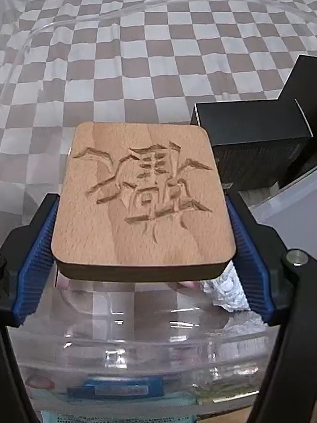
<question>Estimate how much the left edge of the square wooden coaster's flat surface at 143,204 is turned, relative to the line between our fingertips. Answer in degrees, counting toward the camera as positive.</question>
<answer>1</answer>
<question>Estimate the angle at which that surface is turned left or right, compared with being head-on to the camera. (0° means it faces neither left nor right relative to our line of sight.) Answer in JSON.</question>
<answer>{"direction": "right", "degrees": 3}</answer>
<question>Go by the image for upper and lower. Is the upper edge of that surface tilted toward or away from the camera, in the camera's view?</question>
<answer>away</answer>
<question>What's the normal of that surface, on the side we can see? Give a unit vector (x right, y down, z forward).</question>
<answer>(0.08, -0.57, -0.82)</answer>
